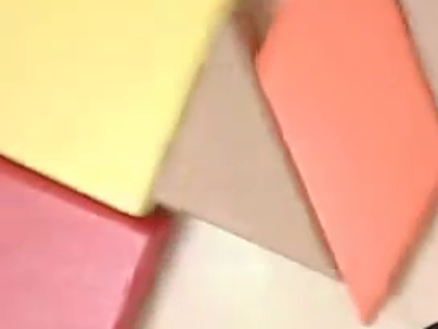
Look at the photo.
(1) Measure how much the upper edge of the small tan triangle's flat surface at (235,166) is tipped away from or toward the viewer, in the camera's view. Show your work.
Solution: Normal (right, down, forward): (-0.35, 0.23, -0.91)
Result: Toward by 14 degrees.
